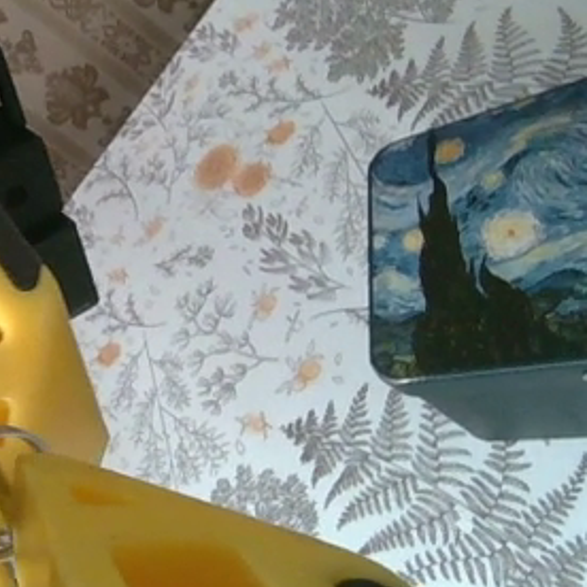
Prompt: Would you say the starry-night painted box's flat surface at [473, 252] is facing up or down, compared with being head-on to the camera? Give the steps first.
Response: Normal (right, down, forward): [-0.55, -0.40, -0.73]
Result: up

